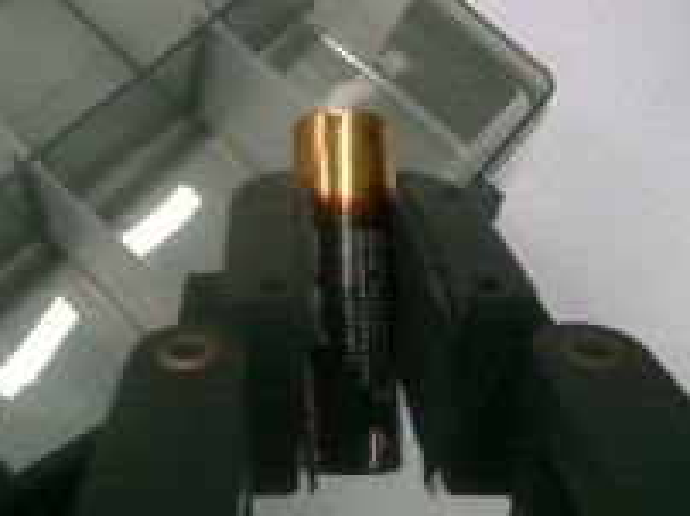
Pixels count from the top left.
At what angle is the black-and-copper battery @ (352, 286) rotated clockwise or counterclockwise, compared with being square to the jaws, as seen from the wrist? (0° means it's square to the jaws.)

1° counterclockwise

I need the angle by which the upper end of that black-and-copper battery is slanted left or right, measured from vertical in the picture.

2° left

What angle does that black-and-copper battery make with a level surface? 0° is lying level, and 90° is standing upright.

7°

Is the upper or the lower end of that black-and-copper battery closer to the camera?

the lower end

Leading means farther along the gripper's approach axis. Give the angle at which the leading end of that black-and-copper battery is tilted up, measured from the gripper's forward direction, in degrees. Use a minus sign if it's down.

57

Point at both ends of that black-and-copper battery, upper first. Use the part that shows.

(345, 109) and (360, 473)

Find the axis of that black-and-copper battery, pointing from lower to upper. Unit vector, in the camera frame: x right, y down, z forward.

(-0.03, -0.98, 0.17)

